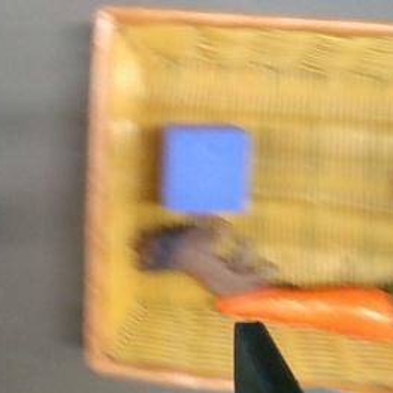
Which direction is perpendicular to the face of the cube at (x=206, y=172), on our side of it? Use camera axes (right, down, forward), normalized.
x=0.16, y=0.19, z=-0.97
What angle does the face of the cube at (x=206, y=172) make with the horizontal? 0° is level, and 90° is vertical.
4 deg
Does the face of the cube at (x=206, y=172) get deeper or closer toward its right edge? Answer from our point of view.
deeper
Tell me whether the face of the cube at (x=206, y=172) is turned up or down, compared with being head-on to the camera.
down
